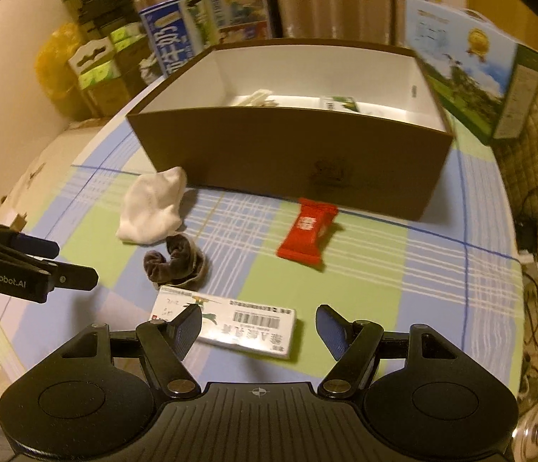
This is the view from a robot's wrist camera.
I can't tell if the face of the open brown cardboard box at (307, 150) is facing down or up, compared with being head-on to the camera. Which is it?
down
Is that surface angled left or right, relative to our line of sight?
left
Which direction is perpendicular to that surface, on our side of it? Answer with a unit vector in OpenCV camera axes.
[-0.29, 0.82, -0.49]
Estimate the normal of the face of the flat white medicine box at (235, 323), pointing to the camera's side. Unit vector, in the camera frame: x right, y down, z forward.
[-0.12, -0.56, -0.82]
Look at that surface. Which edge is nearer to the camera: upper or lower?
lower
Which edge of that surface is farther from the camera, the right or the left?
left
